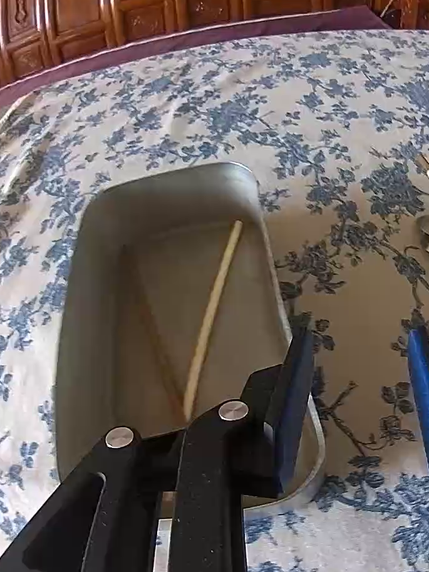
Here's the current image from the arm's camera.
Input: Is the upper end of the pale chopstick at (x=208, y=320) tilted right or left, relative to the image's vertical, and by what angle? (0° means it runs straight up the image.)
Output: 16° right
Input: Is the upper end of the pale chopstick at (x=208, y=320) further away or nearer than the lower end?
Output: Further away
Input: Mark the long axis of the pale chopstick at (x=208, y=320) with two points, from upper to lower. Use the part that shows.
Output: (x=239, y=220) and (x=183, y=420)
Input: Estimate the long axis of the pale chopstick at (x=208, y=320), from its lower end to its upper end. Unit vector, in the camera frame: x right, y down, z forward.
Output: [0.27, -0.82, 0.50]
